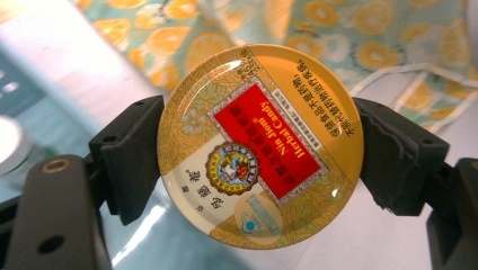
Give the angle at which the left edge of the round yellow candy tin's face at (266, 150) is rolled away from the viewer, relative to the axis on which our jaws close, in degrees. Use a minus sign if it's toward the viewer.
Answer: 1
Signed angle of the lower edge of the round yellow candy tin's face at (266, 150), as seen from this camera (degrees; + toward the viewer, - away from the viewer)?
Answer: -5
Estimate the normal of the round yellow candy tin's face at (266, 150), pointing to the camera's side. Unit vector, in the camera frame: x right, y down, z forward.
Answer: (-0.01, 0.03, -1.00)
